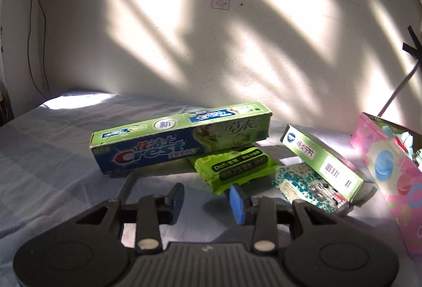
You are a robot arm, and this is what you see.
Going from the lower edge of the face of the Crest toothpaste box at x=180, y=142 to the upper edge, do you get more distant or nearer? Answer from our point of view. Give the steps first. Normal (right, down, forward): x=0.32, y=0.56, z=-0.77
Result: Nearer.
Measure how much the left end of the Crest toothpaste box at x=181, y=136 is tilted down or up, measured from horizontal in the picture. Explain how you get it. Ends: left x=91, y=157; right x=273, y=117
Result: Down by 12°.
